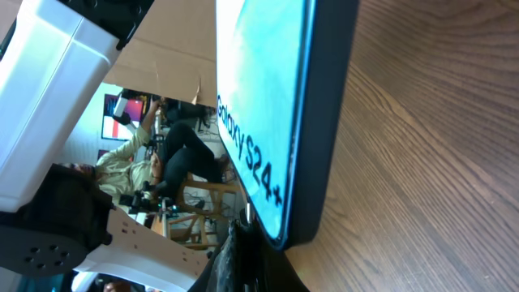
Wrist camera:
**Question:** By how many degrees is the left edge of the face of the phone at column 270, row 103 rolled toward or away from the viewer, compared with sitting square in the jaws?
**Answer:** 71° away.

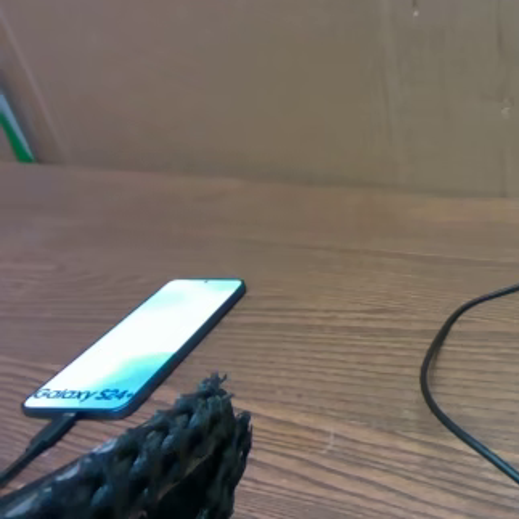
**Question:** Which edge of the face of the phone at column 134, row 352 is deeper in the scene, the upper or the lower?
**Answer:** Upper.

